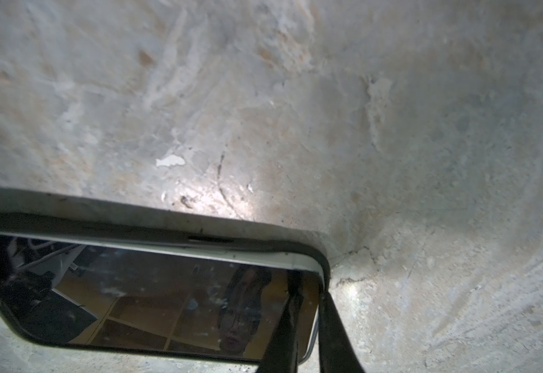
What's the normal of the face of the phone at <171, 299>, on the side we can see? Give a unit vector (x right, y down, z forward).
x=-0.13, y=0.37, z=-0.92
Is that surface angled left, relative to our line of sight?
yes
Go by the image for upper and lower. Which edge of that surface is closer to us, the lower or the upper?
the upper edge
